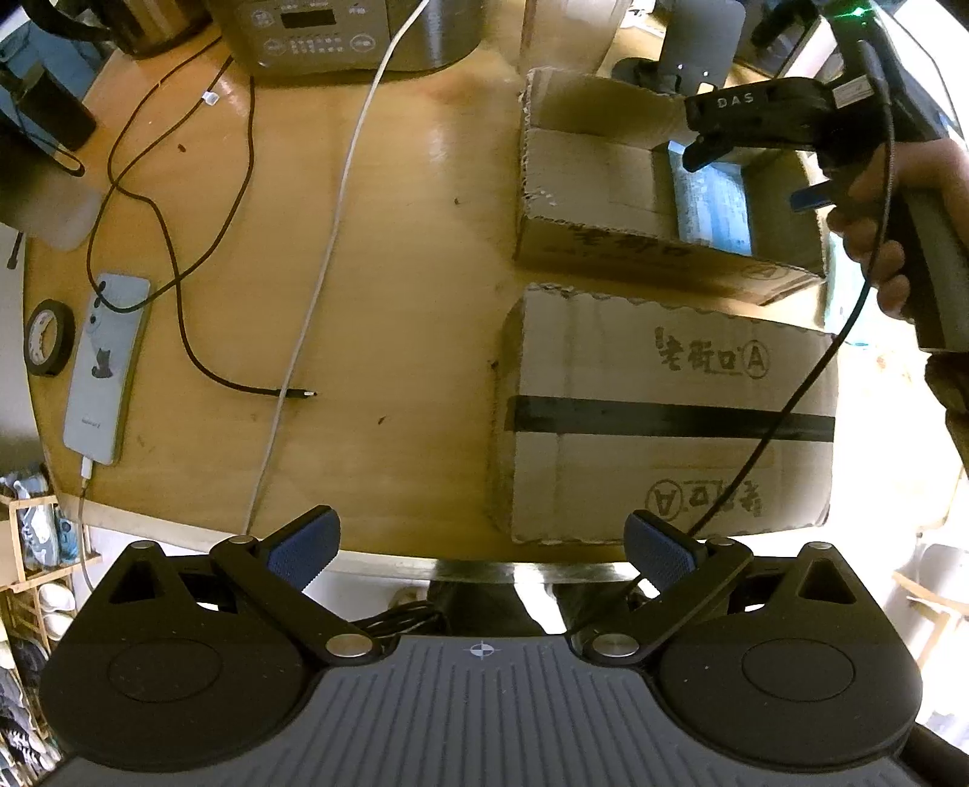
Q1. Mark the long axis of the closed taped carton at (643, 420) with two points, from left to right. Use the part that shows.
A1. (508, 413) and (776, 426)

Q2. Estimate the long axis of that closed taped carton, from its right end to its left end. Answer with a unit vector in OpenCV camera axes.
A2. x=-1.00, y=-0.05, z=-0.08

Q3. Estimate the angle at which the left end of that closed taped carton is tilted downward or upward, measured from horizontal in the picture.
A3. 3° upward

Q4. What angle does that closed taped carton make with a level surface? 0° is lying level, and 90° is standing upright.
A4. 1°

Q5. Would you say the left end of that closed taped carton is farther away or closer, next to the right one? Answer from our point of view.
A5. closer

